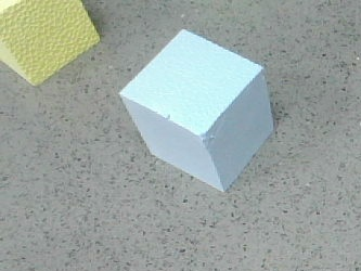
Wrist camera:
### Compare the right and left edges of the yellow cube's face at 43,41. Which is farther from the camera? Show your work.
Normal (right, down, forward): [0.65, 0.50, -0.58]
Result: Right

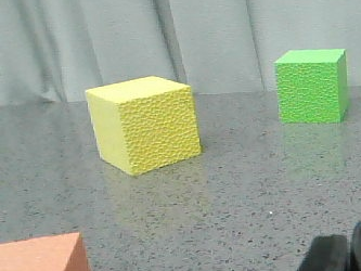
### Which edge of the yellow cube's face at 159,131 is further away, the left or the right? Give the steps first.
Normal (right, down, forward): [0.48, 0.22, -0.85]
Result: Right

